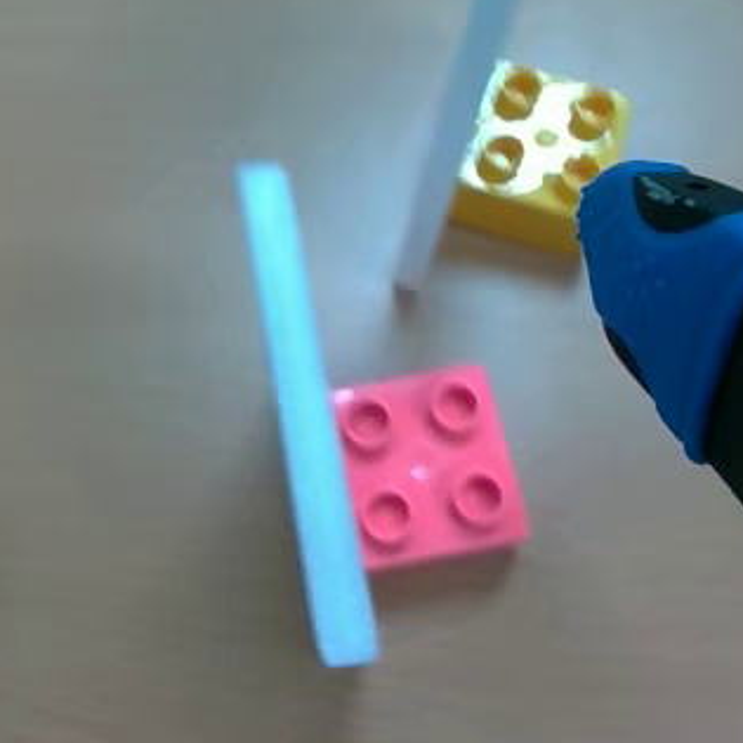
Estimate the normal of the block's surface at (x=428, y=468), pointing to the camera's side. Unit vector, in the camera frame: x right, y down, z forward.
(0.03, -0.17, -0.98)

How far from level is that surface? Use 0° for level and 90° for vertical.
5°

